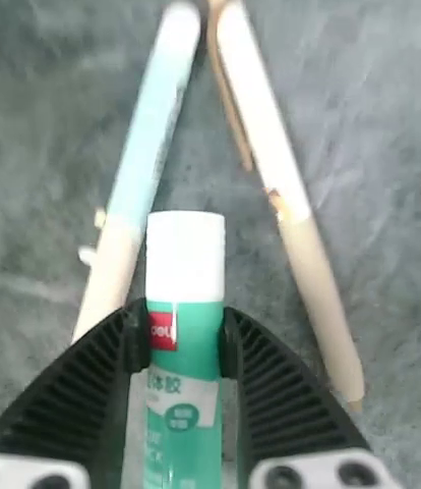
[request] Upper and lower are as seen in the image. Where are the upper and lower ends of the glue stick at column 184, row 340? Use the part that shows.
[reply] column 188, row 211 and column 179, row 488
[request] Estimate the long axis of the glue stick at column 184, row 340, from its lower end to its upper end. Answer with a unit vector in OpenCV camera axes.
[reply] x=0.03, y=-1.00, z=-0.08
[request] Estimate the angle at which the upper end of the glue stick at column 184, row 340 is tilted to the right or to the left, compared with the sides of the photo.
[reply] to the right by 2 degrees
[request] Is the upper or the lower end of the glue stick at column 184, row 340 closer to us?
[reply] the upper end
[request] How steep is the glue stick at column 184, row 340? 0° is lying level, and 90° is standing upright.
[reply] 3 degrees
